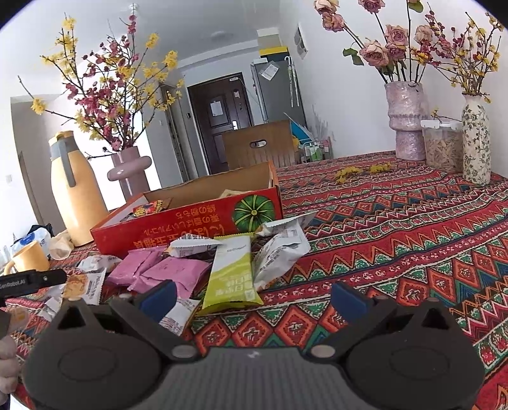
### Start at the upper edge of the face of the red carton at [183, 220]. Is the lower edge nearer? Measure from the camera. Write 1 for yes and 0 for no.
0

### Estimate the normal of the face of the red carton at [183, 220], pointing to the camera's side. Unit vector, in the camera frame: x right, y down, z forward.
(-0.02, 0.35, -0.94)

